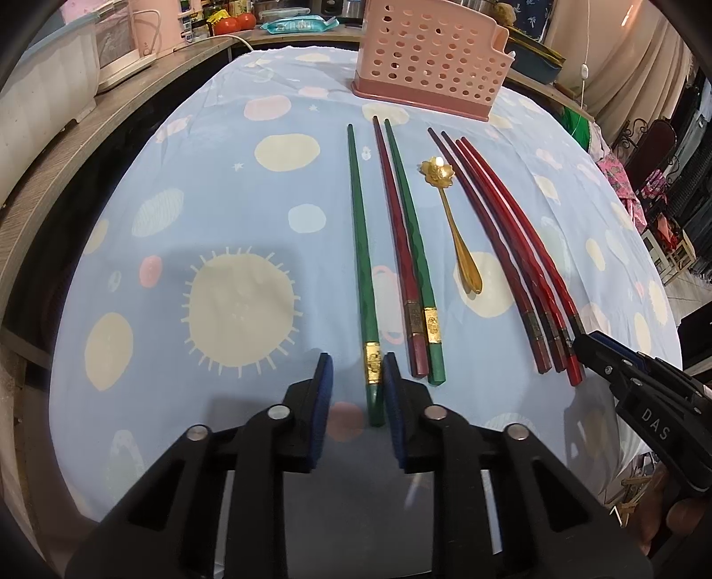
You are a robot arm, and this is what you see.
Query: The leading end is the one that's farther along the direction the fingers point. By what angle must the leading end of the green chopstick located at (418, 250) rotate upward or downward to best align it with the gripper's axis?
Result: Turn it down by 47 degrees
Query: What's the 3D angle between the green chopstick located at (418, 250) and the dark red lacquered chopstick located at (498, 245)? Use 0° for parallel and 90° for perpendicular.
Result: 7 degrees
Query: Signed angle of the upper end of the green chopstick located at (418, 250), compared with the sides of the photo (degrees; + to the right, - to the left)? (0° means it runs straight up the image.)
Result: -12
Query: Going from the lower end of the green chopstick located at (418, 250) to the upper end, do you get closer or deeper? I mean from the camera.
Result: Deeper
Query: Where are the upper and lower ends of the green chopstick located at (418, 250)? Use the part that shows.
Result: (385, 119) and (440, 385)
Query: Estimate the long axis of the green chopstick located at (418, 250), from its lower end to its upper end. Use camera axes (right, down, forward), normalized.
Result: (-0.05, -0.89, 0.46)
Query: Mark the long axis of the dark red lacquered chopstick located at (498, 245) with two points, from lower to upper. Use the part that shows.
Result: (546, 372) and (429, 128)
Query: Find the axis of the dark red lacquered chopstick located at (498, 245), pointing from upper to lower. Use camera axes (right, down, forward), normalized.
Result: (0.16, 0.88, -0.44)
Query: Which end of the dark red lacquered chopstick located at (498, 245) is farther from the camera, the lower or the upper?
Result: Upper
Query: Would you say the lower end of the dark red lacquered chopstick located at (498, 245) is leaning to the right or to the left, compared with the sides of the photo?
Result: Right
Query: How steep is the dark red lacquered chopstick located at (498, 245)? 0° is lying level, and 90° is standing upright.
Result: 1 degree
